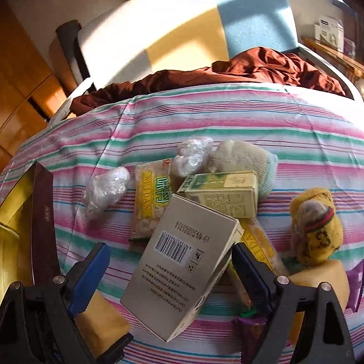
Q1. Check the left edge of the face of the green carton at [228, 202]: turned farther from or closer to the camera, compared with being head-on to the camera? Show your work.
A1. Normal (right, down, forward): x=-0.38, y=0.52, z=-0.77
Result: Farther

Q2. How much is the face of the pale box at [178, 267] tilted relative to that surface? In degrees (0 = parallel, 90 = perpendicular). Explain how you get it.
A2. Normal (right, down, forward): x=-0.43, y=-0.39, z=-0.82
Other normal: x=-0.38, y=0.52, z=-0.77
Result: 54°

